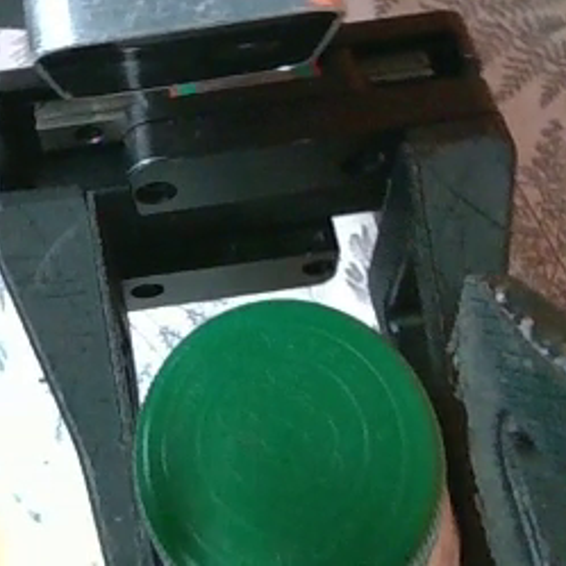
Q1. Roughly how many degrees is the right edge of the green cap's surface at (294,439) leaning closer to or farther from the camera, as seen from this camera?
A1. Closer to the camera by 2 deg.

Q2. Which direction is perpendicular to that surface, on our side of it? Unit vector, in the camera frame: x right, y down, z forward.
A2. x=-0.04, y=-0.20, z=-0.98

